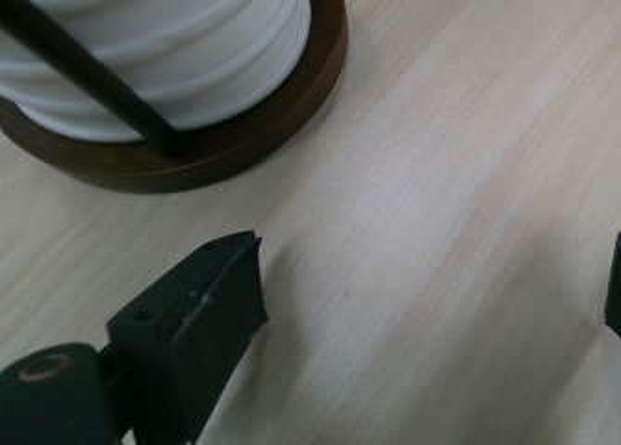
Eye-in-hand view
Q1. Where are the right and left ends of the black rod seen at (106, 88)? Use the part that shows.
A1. (182, 152) and (0, 1)

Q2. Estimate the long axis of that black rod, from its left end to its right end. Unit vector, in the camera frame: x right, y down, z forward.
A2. x=0.24, y=0.29, z=0.93

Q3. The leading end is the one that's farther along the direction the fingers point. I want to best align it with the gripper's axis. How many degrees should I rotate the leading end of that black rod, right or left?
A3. turn it 3° left

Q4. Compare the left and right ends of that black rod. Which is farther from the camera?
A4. right

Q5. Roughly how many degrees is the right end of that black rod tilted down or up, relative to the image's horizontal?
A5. 40° down

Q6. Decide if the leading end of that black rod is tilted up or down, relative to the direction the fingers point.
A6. down

